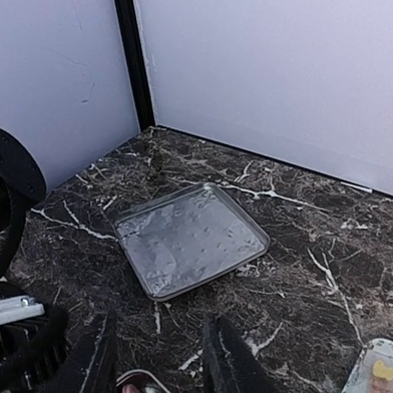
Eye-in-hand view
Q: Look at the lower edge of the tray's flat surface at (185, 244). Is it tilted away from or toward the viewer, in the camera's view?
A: toward
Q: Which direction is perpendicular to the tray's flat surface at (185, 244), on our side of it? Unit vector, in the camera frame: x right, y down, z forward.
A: [-0.08, -0.78, -0.63]
